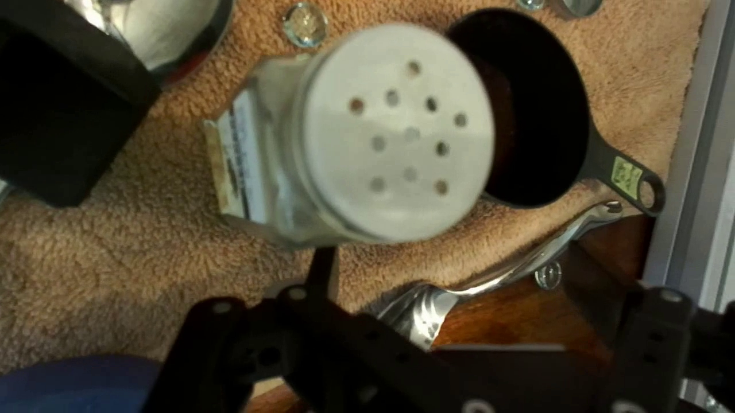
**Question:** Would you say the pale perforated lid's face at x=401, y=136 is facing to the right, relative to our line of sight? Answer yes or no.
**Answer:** Yes

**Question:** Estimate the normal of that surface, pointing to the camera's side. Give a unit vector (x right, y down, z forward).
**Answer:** x=0.43, y=0.02, z=-0.90

